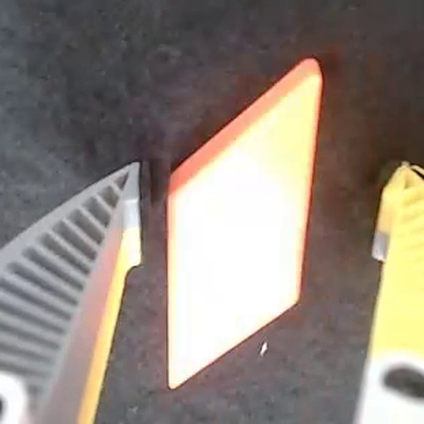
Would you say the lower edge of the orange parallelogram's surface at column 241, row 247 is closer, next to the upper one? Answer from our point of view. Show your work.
Normal (right, down, forward): (0.07, 0.60, -0.79)
Result: no
